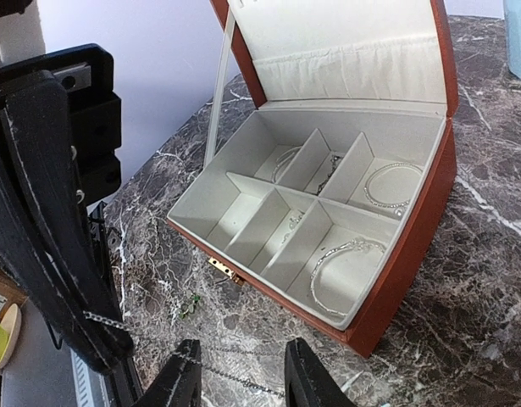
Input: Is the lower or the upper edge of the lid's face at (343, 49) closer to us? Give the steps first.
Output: Normal (right, down, forward): (-0.70, 0.56, -0.44)
Result: upper
